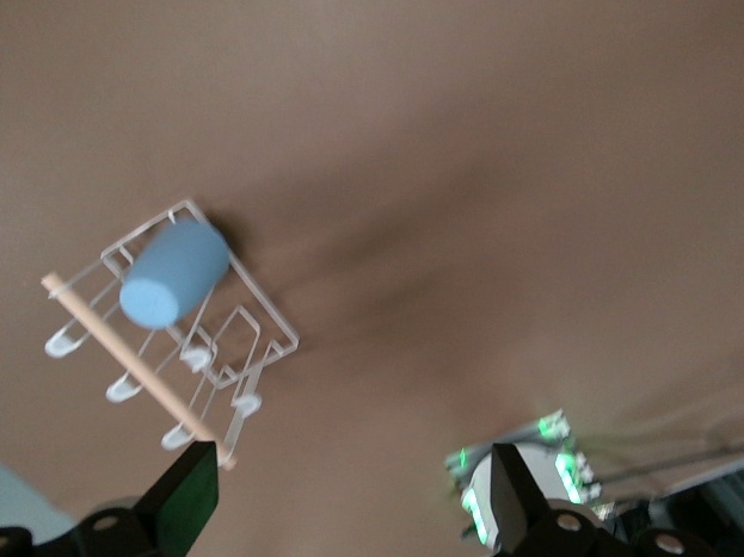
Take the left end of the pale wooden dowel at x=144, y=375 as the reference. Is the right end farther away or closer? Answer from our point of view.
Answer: farther away
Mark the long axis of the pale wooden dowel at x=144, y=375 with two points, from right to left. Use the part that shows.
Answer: x=235, y=464 and x=46, y=276
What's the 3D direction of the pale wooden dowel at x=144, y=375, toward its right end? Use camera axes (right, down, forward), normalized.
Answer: [0.51, 0.77, 0.37]
